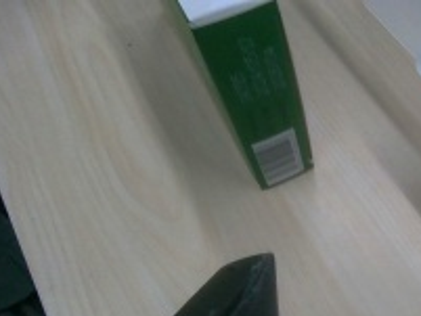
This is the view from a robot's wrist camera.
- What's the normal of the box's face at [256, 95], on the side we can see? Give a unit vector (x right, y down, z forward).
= (0.30, 0.70, -0.65)
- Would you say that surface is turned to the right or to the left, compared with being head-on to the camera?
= Right
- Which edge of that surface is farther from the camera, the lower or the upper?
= Lower
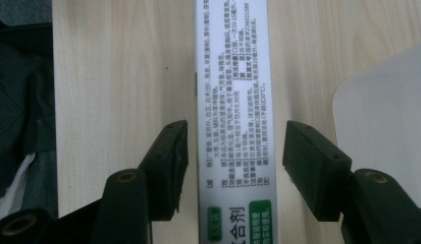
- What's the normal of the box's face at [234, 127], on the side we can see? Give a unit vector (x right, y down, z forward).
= (0.03, -0.06, -1.00)
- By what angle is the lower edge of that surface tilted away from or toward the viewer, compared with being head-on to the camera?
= Toward by 2°
